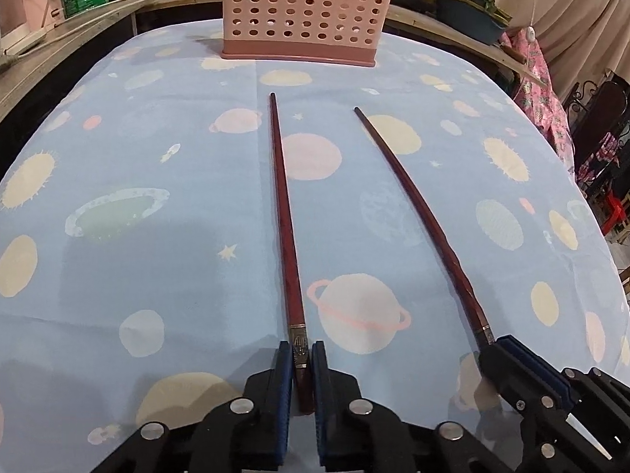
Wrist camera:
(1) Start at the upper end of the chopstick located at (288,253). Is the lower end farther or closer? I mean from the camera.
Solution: closer
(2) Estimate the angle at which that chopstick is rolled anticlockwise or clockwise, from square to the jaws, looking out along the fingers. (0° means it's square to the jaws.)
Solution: anticlockwise by 9 degrees
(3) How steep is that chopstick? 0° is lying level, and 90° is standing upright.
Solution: 1 degree
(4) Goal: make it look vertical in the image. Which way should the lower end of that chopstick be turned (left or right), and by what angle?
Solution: turn it left by 6 degrees
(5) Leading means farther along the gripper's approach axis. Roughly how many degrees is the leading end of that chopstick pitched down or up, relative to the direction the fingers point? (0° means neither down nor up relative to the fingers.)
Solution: up by 48 degrees
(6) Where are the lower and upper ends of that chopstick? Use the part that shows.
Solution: (307,413) and (272,92)
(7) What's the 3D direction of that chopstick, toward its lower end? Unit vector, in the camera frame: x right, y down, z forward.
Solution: [0.14, 0.83, -0.55]
